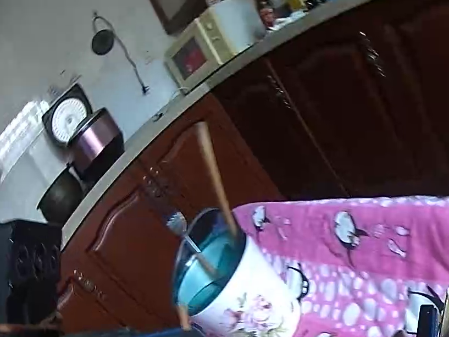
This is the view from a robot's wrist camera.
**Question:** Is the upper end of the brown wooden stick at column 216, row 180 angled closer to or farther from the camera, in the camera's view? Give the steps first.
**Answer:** Ends: upper column 200, row 121; lower column 236, row 238
Axis, lower to upper (right, down, forward): [-0.30, -0.90, -0.32]
Result: Closer

